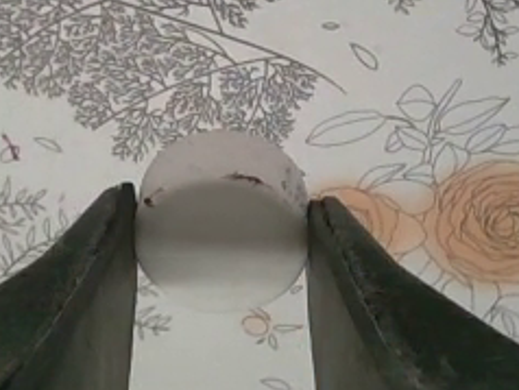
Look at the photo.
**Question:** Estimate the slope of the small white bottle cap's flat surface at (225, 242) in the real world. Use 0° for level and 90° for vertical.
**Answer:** 9 degrees

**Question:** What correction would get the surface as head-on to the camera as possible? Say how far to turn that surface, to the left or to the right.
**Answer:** 0 degrees

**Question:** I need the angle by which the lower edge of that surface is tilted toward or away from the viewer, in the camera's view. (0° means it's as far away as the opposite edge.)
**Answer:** Away by 36 degrees

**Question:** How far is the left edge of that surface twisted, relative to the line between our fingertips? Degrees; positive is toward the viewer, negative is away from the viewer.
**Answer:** 0

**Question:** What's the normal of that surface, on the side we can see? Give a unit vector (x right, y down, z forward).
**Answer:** (0.03, 0.54, -0.84)

